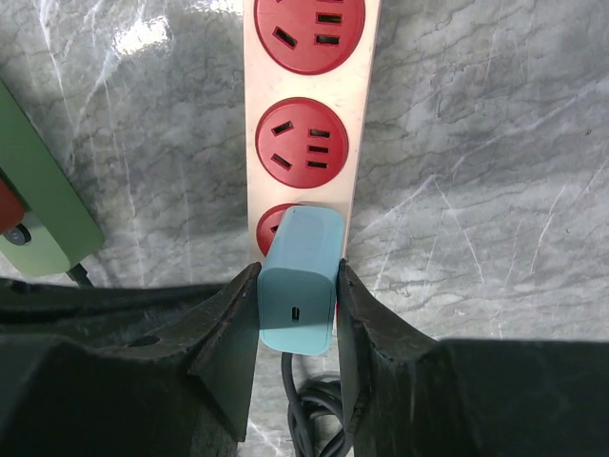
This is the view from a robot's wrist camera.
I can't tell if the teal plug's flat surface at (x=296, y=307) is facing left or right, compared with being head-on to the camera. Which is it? Left.
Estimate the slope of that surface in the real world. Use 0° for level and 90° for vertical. 5°.
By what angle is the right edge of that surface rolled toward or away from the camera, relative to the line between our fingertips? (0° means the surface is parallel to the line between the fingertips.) Toward the camera by 7°.
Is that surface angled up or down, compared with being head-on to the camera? Down.
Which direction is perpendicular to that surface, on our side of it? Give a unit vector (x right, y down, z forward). (-0.15, 0.48, -0.86)
